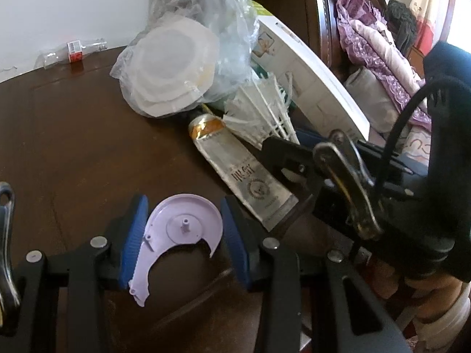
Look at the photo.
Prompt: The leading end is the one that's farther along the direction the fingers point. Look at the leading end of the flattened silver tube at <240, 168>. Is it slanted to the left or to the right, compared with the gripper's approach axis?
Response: To the left.

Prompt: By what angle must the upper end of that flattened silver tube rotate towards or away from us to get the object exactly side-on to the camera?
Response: Turn it towards us by 7°.

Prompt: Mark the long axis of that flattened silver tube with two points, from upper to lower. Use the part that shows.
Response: <193, 118> and <284, 219>

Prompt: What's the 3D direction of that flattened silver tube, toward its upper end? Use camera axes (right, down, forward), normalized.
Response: (-0.66, -0.74, 0.10)

